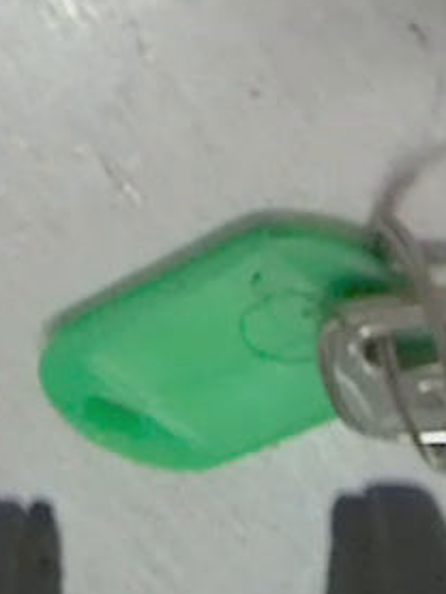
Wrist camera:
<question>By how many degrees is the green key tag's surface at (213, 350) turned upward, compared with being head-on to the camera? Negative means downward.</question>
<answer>-61</answer>
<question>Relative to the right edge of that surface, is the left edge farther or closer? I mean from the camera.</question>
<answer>farther</answer>
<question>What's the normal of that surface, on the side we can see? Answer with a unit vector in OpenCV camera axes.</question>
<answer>(-0.18, 0.85, -0.50)</answer>
